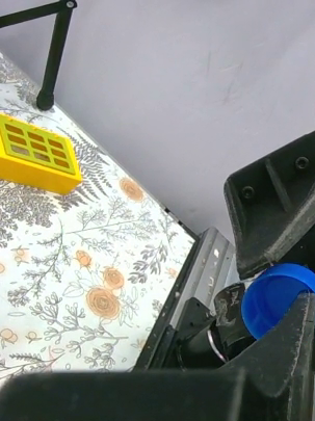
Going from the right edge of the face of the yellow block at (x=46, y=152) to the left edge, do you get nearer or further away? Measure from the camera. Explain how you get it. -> Normal (right, down, forward): (0.66, -0.54, -0.53)
Result: nearer
